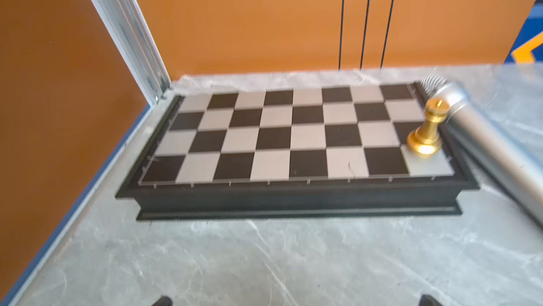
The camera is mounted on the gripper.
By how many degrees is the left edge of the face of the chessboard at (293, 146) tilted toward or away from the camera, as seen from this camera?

away from the camera by 7°

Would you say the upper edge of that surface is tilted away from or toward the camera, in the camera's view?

away from the camera

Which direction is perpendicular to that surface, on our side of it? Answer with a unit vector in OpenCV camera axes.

x=-0.14, y=-0.72, z=-0.68

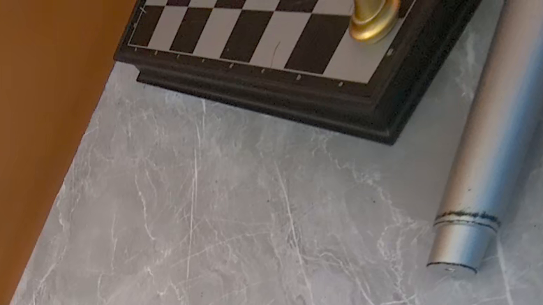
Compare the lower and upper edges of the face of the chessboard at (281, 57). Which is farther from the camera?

the upper edge

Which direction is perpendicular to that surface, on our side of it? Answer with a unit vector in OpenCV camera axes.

x=-0.51, y=-0.47, z=-0.72

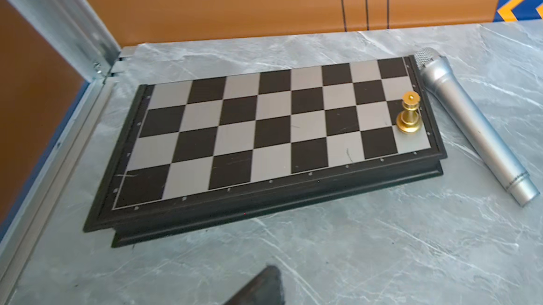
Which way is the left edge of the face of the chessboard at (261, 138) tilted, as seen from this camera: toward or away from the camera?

away from the camera

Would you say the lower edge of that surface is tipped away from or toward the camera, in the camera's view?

toward the camera

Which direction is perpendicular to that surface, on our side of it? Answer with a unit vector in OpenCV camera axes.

x=-0.26, y=-0.55, z=-0.79

